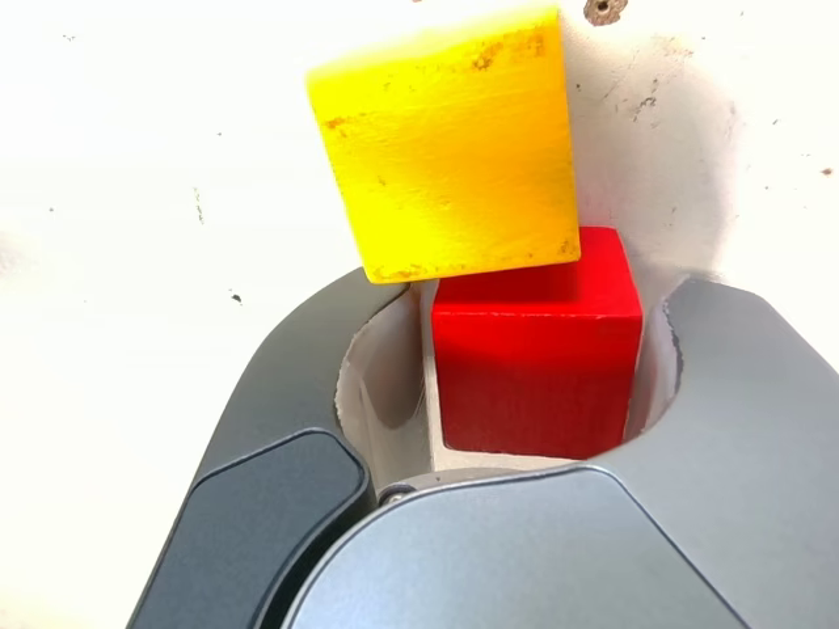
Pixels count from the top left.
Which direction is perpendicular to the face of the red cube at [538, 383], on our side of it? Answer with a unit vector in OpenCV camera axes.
x=-0.23, y=0.48, z=-0.85
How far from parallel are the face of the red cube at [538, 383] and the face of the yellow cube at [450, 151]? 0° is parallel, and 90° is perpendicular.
5 deg
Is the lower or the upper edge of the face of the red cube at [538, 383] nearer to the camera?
upper
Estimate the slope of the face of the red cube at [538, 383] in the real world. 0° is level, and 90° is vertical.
5 deg
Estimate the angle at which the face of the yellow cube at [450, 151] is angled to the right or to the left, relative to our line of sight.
left by 7 deg
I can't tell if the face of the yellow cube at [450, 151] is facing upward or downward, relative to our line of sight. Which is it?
down
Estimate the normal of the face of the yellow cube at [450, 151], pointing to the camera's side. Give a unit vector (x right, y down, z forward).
x=-0.17, y=0.55, z=-0.82
